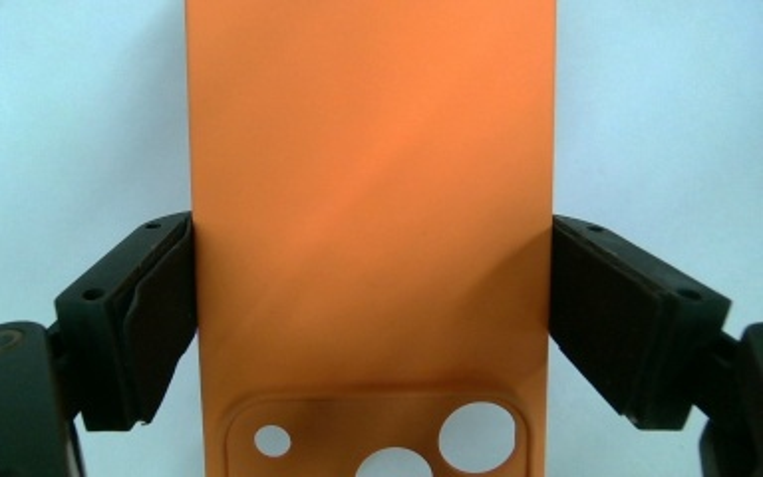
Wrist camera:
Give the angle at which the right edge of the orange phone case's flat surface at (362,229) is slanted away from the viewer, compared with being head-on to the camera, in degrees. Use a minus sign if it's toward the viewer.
3
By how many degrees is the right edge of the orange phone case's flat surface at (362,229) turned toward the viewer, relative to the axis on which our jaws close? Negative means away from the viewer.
0
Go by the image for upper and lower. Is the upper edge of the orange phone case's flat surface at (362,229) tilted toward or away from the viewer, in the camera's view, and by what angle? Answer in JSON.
{"direction": "toward", "degrees": 4}
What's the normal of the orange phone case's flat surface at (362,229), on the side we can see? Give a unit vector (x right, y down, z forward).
x=0.09, y=0.08, z=-0.99
